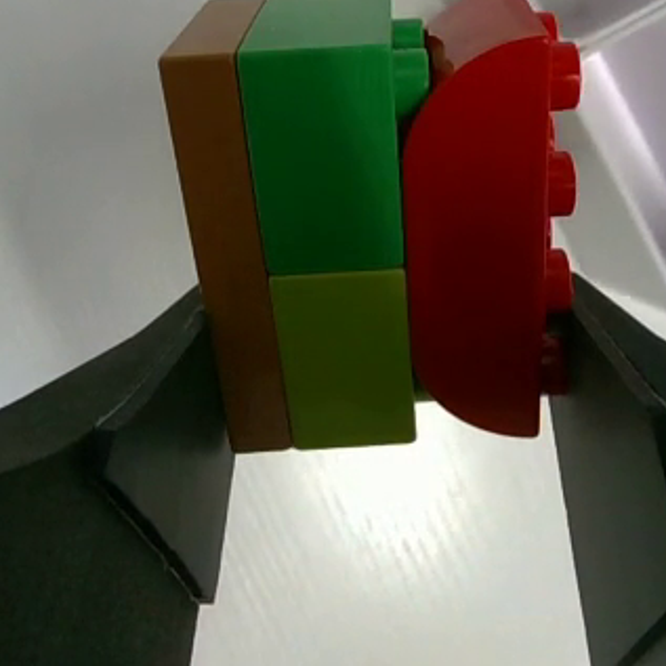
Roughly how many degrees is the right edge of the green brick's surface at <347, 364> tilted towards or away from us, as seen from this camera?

3° towards

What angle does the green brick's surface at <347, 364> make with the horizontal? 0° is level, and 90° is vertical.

28°

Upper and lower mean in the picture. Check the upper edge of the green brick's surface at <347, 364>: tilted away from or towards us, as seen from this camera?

Towards

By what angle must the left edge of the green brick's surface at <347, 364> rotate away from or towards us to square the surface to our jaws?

Turn it 1° away from us

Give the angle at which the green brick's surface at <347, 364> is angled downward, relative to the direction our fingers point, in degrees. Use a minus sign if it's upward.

-23

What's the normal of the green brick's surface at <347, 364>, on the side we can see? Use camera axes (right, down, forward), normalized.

(-0.05, 0.60, -0.80)

